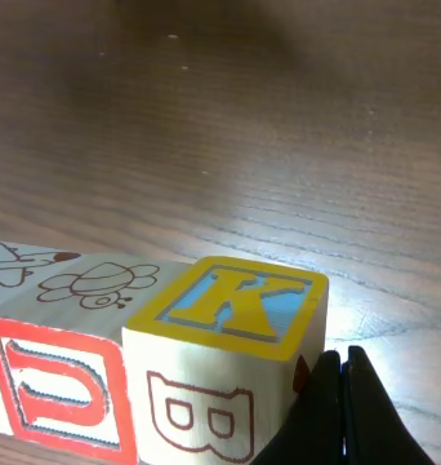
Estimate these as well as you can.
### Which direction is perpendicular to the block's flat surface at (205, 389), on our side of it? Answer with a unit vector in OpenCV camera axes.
x=-0.46, y=0.26, z=-0.85

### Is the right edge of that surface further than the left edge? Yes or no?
no

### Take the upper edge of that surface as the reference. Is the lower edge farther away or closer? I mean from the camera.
farther away

